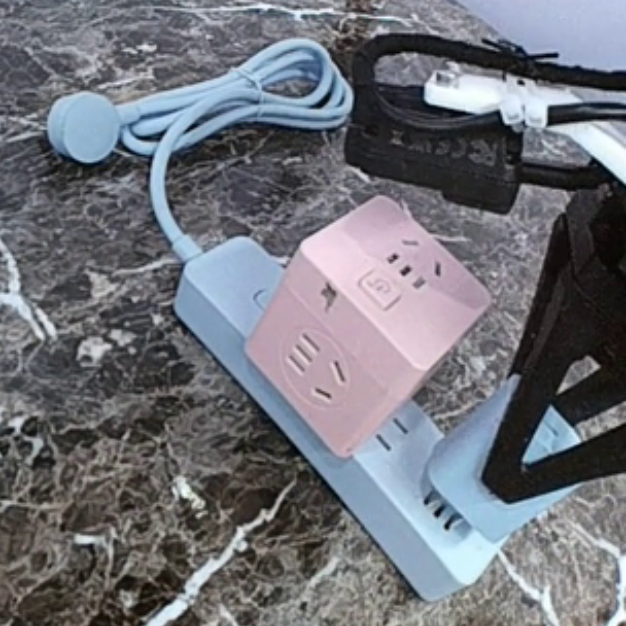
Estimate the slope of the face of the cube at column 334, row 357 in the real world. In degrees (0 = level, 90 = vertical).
88°.

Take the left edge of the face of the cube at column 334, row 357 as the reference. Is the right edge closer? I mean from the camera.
Yes.

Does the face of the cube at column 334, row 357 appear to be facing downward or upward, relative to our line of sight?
Downward.

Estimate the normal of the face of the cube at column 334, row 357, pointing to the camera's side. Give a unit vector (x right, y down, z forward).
x=-0.58, y=0.38, z=-0.72

